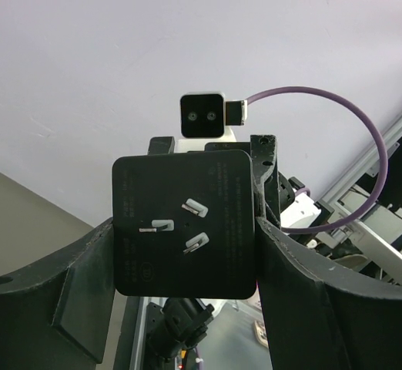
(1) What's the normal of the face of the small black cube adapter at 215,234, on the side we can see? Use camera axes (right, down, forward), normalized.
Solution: (-0.10, -0.02, -1.00)
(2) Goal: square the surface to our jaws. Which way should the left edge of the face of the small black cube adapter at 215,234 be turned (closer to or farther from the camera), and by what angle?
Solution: turn it closer to the camera by 8°
